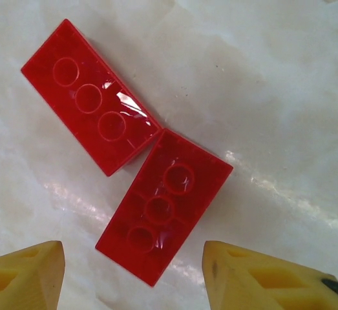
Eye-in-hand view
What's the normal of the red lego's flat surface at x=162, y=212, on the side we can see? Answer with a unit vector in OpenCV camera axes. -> (-0.04, 0.08, -1.00)
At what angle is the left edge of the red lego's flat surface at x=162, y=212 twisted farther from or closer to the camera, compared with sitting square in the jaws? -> 11° farther from the camera
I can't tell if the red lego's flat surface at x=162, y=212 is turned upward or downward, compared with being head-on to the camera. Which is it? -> Downward
